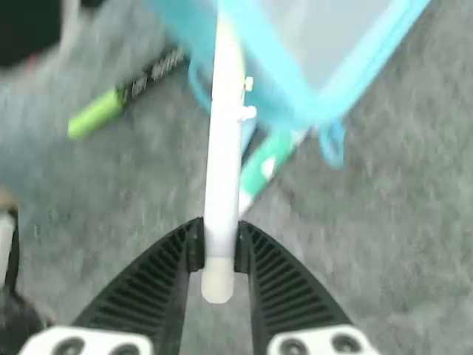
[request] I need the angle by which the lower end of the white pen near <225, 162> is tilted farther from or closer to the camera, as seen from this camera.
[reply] 6° farther from the camera
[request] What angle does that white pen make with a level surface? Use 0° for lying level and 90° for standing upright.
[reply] 3°
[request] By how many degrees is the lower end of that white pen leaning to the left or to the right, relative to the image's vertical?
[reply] 3° to the left
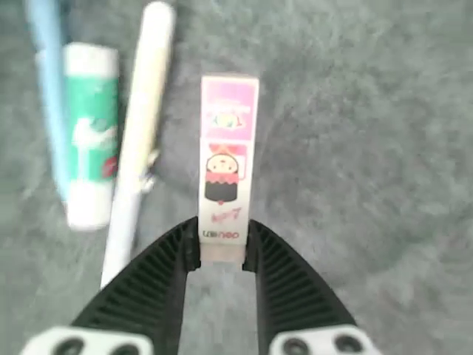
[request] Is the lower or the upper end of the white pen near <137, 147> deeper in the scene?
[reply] the lower end
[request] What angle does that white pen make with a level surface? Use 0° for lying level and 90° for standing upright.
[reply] 2°
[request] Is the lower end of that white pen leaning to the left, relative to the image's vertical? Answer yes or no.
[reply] yes
